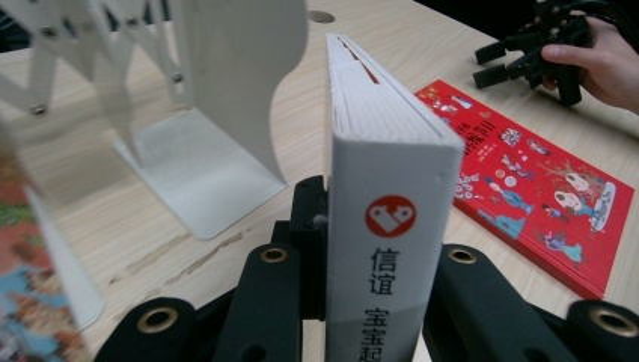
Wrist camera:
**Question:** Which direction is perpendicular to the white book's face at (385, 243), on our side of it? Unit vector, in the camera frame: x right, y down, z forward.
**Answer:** (-0.04, 0.48, -0.88)

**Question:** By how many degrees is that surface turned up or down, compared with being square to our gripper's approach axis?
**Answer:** 10 deg down

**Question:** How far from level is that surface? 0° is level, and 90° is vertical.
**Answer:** 72 deg

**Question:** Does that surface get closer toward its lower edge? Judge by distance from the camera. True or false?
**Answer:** false

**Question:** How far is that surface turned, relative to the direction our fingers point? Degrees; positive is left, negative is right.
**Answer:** 2

